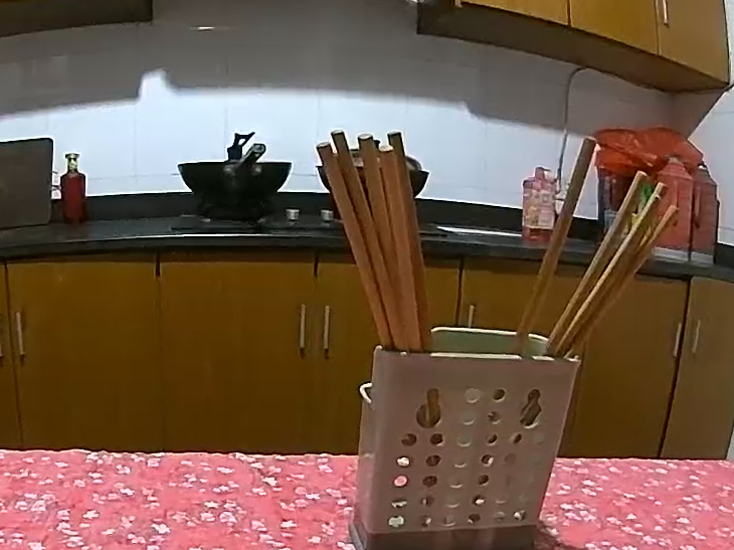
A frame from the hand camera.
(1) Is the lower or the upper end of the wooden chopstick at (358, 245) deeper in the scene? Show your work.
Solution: Ends: upper (323, 142); lower (389, 348)
Axis, lower to upper (right, down, forward): x=-0.26, y=-0.86, z=-0.44
Result: lower
